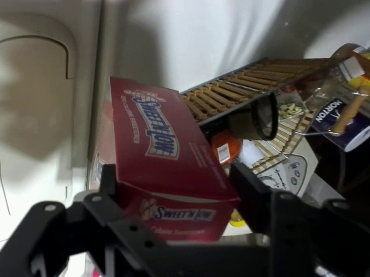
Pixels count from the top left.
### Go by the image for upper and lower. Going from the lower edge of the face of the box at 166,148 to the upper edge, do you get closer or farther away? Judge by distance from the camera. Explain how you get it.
Normal (right, down, forward): (0.32, -0.82, -0.48)
Result: Farther away.

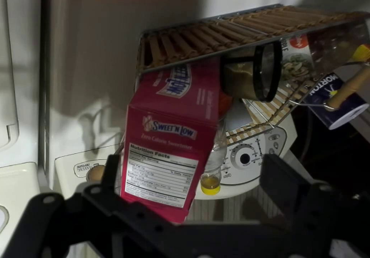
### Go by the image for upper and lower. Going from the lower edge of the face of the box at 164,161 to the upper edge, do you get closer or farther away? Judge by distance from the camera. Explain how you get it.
Normal (right, down, forward): (-0.13, 0.50, -0.86)
Result: Closer.

